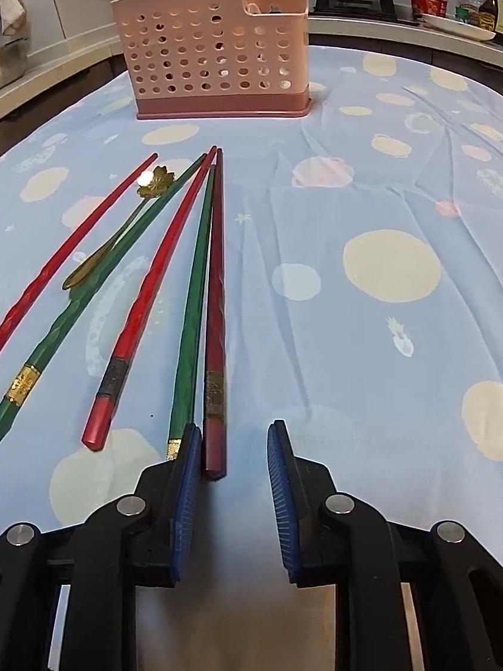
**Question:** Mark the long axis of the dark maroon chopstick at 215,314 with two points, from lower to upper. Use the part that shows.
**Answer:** 215,479 and 218,150

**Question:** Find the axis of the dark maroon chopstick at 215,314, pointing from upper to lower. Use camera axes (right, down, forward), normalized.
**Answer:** x=0.05, y=0.79, z=-0.61

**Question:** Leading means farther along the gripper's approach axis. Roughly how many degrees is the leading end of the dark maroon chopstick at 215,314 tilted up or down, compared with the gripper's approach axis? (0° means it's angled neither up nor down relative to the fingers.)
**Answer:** Up by 39°

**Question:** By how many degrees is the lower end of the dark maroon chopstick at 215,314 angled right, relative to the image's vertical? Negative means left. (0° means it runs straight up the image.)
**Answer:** -1

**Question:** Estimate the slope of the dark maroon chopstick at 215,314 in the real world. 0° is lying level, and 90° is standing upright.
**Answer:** 1°

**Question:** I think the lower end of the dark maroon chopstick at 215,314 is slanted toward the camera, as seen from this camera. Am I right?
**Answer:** Yes

